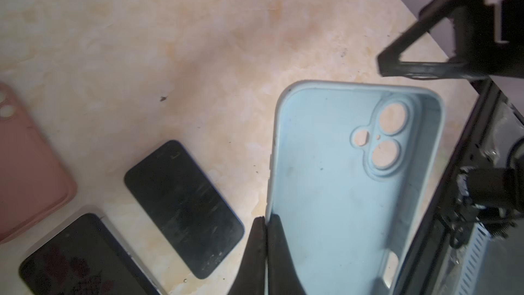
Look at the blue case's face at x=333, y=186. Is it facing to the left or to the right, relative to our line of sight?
Right.
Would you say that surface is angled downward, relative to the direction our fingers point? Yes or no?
No.
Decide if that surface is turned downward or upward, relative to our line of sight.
Down.
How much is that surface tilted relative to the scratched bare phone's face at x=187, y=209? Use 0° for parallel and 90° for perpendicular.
24 deg.
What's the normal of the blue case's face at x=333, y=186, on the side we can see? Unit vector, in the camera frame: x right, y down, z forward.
[0.22, 0.30, -0.93]
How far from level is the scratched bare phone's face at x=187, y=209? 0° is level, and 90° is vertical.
2 deg.
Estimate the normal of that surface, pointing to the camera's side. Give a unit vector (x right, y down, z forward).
[0.26, -0.11, -0.96]
